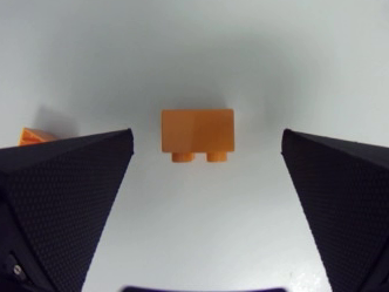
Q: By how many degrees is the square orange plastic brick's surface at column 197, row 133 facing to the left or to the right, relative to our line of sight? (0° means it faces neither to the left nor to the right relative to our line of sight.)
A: Left by 4°
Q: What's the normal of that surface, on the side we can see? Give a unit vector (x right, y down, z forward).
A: (-0.09, 0.03, -1.00)
